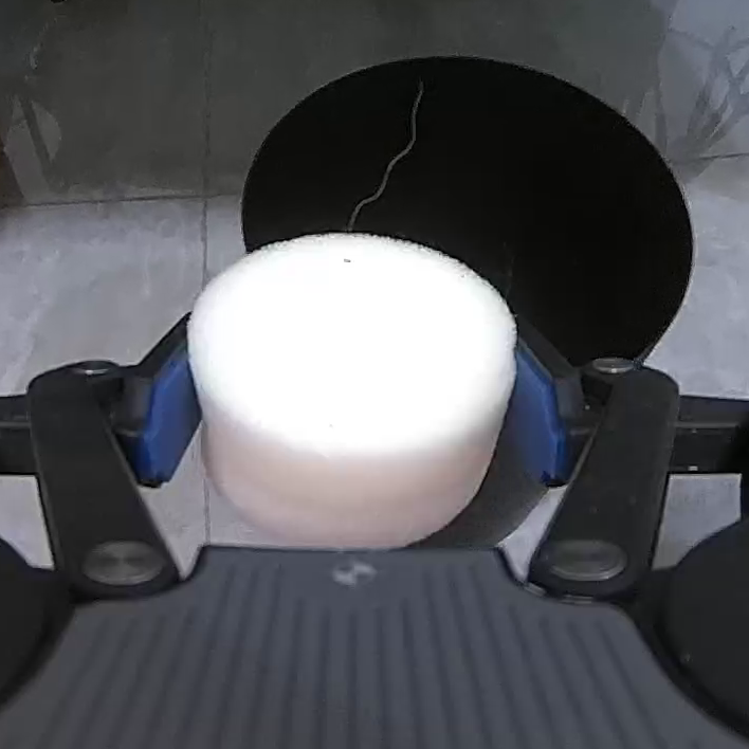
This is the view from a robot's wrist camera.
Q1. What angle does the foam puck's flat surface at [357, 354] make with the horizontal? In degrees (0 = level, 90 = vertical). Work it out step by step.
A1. Normal (right, down, forward): (0.03, -0.67, -0.74)
Up: (0.04, -0.46, -0.89)
Result: 15 deg

